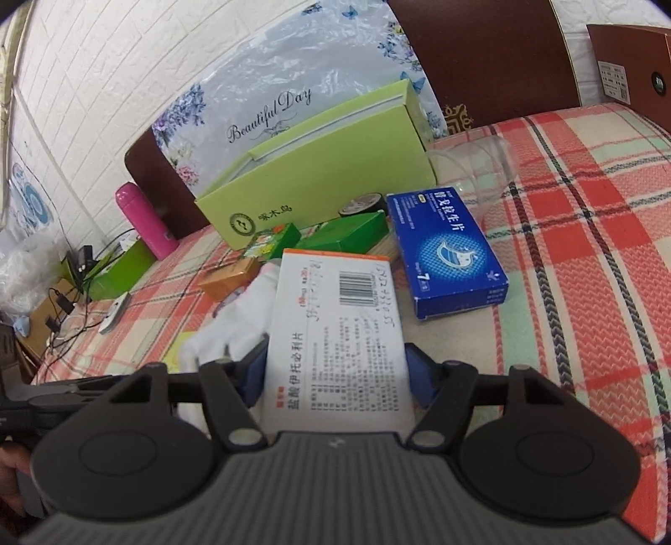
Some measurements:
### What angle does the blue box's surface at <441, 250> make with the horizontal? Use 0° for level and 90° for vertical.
15°

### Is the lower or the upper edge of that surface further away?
Upper

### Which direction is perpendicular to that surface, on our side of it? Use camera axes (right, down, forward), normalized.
x=-0.22, y=-0.70, z=-0.68

